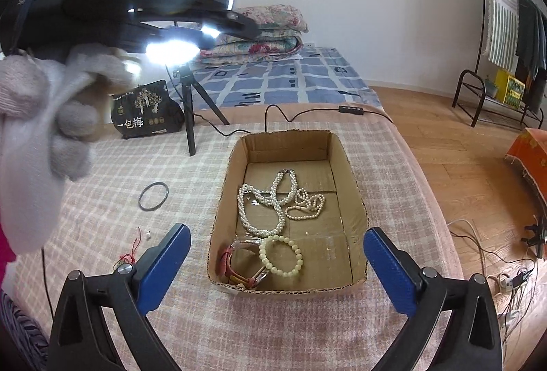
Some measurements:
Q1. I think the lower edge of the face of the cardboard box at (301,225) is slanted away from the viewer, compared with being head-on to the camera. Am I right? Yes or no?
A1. No

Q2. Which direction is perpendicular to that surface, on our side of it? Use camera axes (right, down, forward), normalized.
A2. x=-0.08, y=-0.68, z=-0.73

